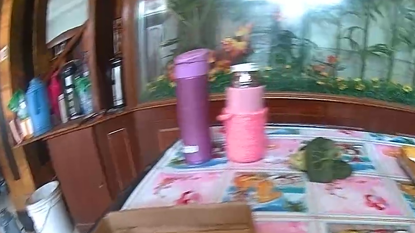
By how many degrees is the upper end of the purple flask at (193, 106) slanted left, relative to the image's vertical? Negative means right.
4

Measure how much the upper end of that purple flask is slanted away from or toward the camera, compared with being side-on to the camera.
Toward by 11 degrees.

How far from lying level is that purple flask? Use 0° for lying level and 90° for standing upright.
89 degrees.

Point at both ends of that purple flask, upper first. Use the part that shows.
(190, 50) and (199, 164)

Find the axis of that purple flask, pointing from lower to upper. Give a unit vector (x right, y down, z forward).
(-0.10, -0.97, -0.23)

